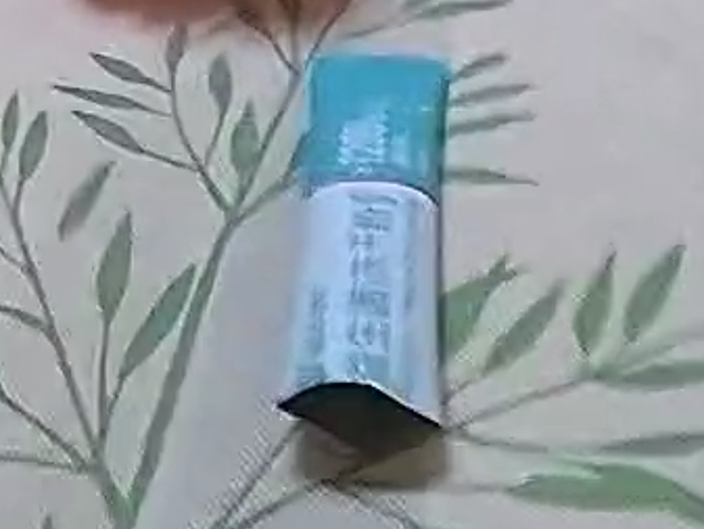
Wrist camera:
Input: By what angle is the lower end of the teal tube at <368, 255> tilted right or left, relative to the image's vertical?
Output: 4 deg left
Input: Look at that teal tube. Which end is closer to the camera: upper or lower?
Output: the lower end
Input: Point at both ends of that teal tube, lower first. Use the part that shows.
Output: <355, 456> and <384, 55>
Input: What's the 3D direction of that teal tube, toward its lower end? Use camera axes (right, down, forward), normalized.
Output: x=-0.05, y=0.59, z=-0.81
